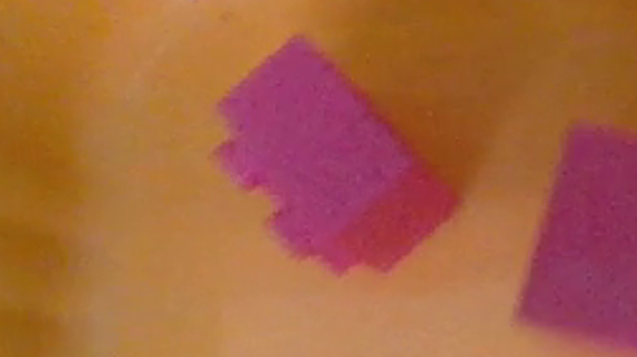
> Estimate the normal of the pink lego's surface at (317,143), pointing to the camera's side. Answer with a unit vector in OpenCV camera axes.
x=-0.36, y=-0.25, z=-0.90
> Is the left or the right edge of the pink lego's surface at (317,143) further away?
the left edge
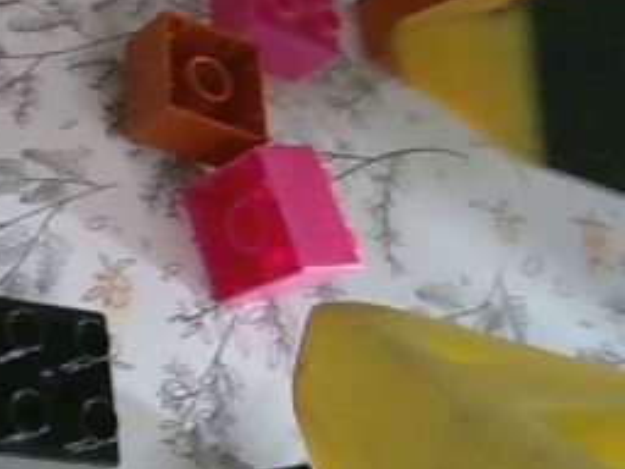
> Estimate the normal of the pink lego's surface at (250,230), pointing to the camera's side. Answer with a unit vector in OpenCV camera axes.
x=-0.68, y=0.04, z=-0.73
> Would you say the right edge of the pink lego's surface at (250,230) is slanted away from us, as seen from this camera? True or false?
false
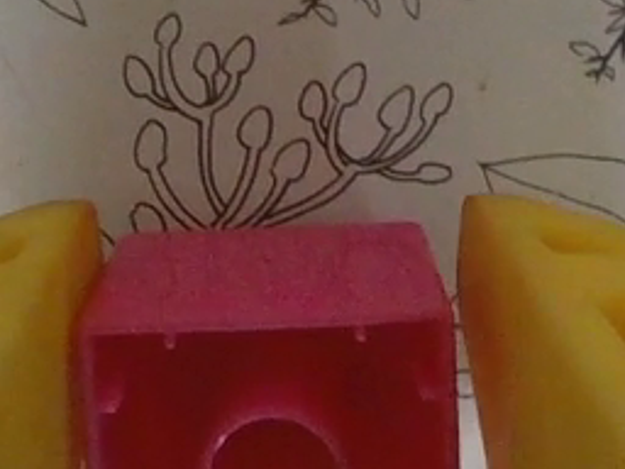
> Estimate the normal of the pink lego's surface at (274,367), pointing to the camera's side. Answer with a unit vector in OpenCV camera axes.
x=0.02, y=0.38, z=-0.92
